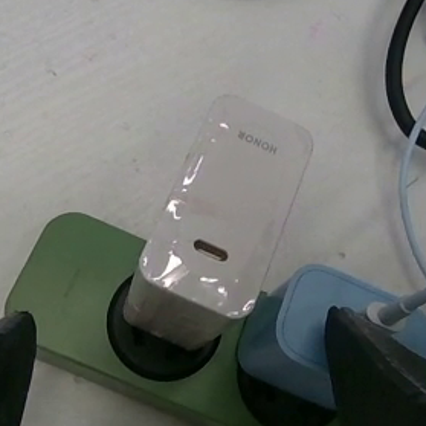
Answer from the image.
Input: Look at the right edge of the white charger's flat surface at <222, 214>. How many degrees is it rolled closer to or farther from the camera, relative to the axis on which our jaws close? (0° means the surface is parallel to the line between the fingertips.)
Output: Farther from the camera by 9°
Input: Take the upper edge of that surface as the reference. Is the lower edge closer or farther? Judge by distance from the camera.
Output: Closer
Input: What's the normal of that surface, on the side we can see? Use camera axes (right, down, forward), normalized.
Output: (0.17, -0.31, -0.93)
